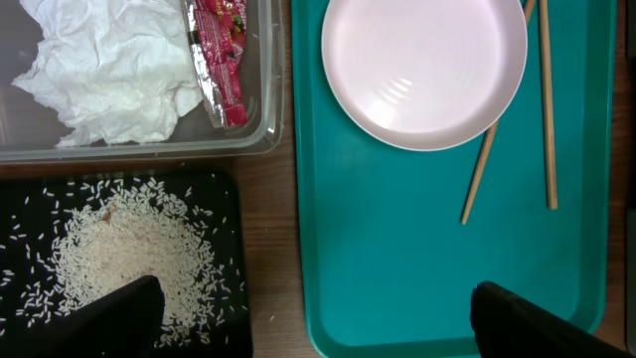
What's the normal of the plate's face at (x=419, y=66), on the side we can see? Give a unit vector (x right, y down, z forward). [0.05, 0.07, -1.00]
